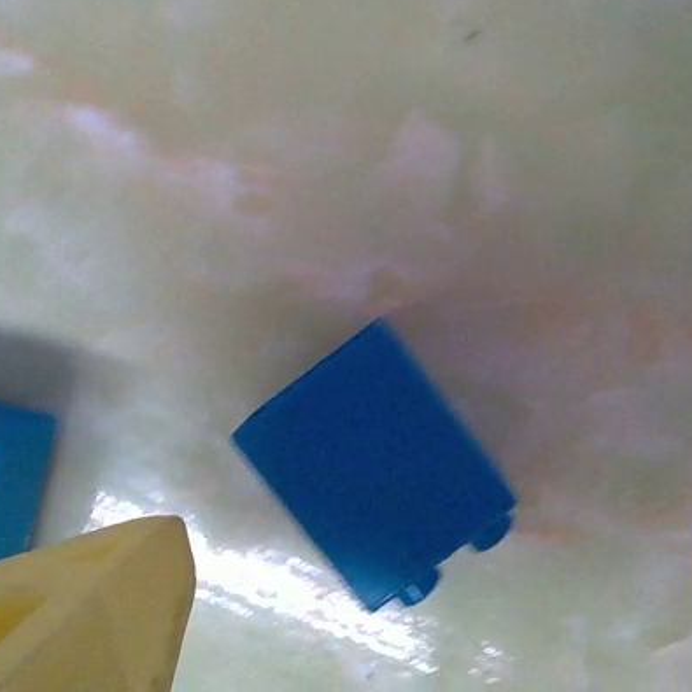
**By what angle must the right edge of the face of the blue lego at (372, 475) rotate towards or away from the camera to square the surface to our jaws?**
Turn it 4° towards the camera.

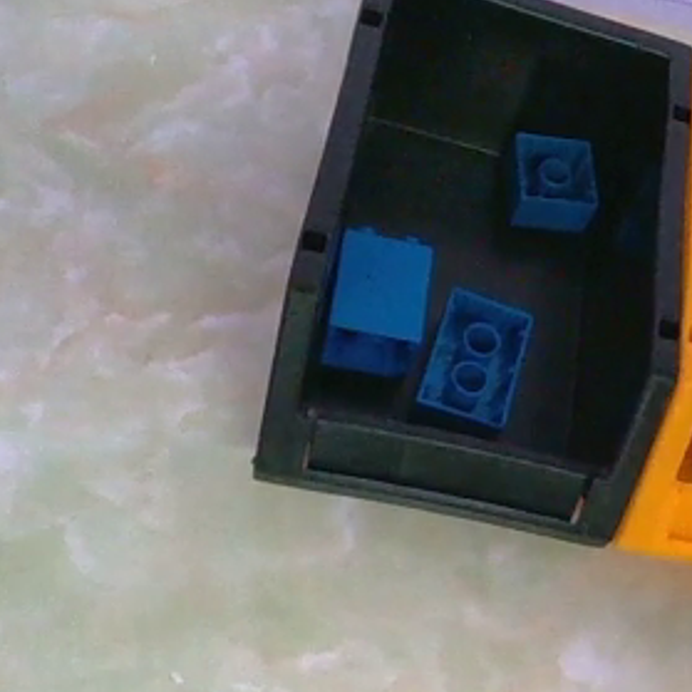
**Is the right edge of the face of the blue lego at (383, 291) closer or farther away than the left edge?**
Farther away.

